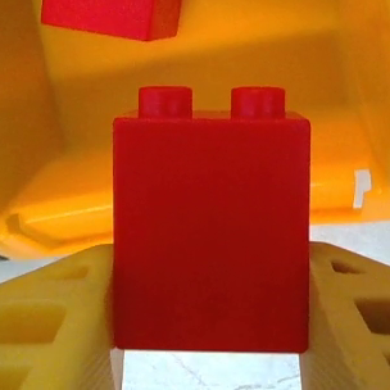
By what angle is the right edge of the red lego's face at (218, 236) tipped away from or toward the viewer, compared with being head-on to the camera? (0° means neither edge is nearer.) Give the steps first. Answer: Normal (right, down, forward): (-0.05, 0.24, -0.97)
Result: 0°
